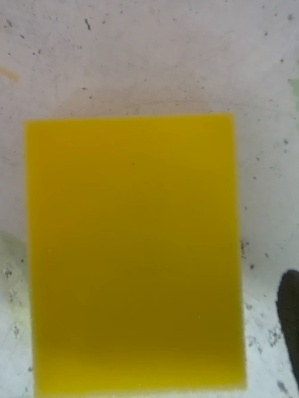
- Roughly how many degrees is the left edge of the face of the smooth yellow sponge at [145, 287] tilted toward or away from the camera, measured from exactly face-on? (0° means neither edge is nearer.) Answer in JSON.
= {"direction": "toward", "degrees": 4}
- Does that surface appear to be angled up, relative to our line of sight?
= No
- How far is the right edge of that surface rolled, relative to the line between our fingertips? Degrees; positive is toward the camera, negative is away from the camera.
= -1
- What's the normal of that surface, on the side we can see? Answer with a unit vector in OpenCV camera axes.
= (0.08, 0.18, -0.98)
